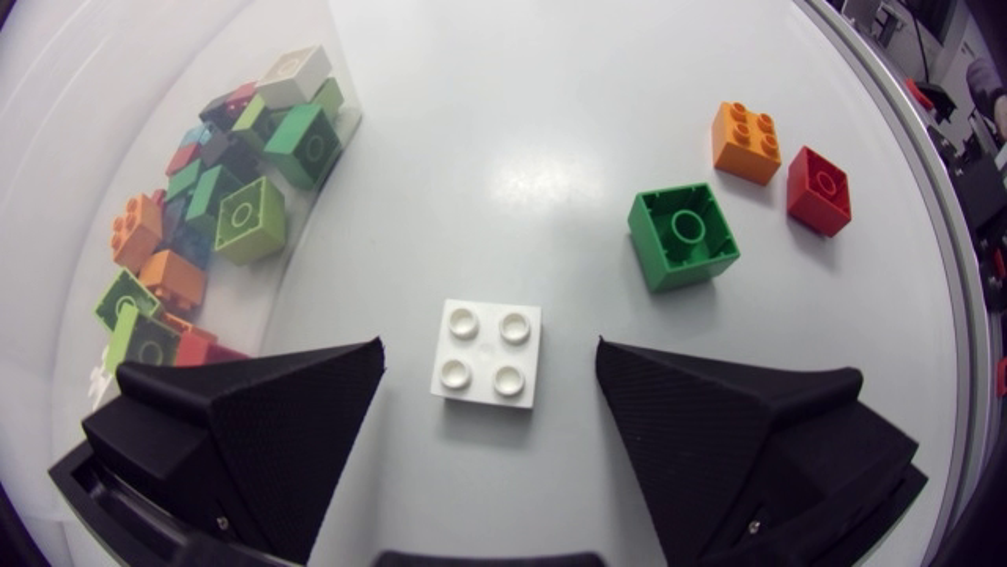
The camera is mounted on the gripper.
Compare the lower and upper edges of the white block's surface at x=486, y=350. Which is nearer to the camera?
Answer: Lower
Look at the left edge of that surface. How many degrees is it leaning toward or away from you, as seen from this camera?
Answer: Away by 6 deg
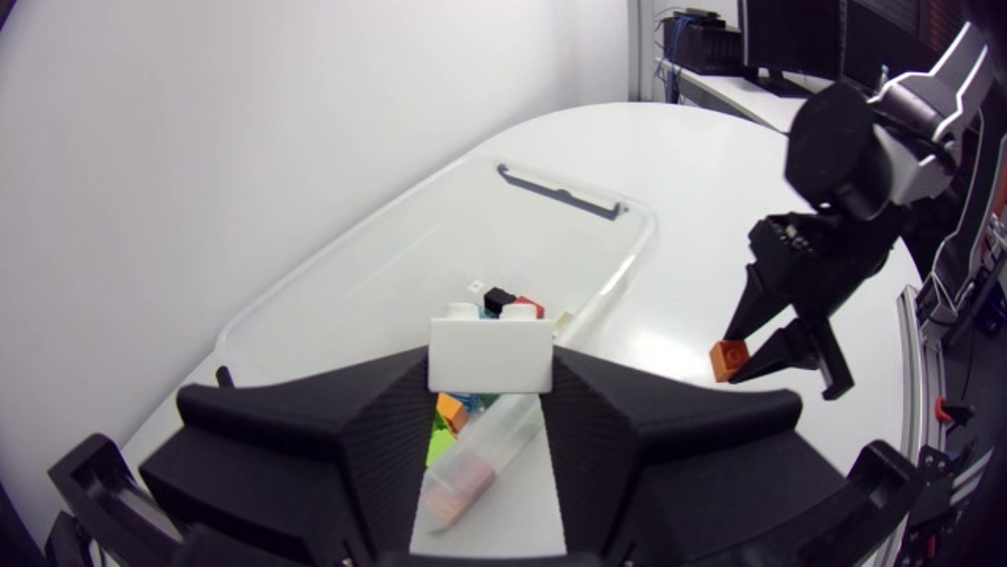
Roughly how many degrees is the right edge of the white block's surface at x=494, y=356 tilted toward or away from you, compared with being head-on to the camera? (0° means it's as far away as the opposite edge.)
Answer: Away by 3 deg
